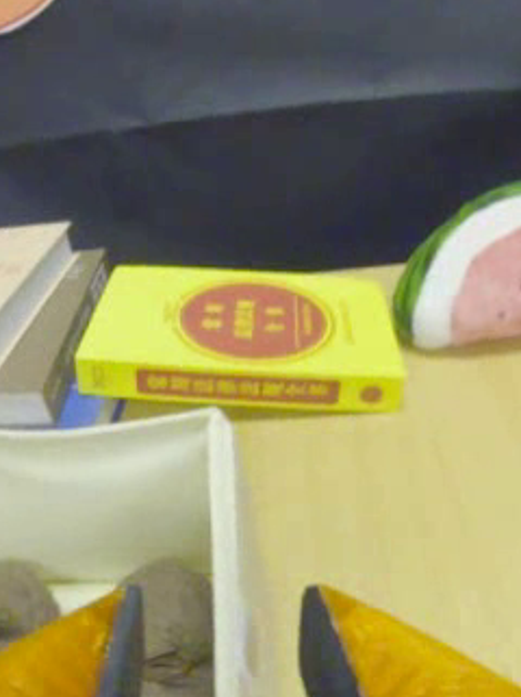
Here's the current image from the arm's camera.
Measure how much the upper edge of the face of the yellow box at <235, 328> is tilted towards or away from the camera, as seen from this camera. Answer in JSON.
{"direction": "away", "degrees": 55}

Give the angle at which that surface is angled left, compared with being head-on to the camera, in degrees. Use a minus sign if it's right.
-7

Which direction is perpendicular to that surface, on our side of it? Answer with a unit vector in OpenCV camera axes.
(0.09, -0.80, -0.59)

